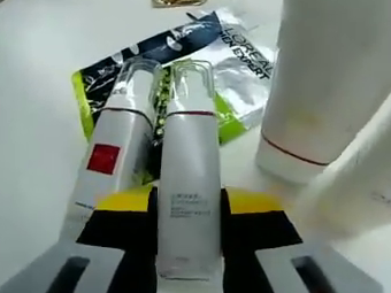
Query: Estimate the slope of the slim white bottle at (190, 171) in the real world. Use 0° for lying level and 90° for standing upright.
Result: 4 degrees.
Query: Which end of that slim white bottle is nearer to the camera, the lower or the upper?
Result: Lower.
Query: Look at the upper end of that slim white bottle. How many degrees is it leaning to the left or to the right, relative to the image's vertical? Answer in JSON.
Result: {"direction": "right", "degrees": 1}
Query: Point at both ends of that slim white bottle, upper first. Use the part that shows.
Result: (191, 60) and (188, 280)
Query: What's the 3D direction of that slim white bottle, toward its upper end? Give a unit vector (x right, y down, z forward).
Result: [0.00, -0.86, 0.51]
